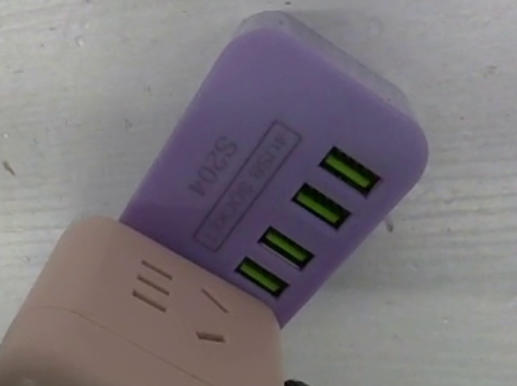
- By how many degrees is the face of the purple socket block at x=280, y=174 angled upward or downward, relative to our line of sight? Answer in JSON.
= {"direction": "down", "degrees": 16}
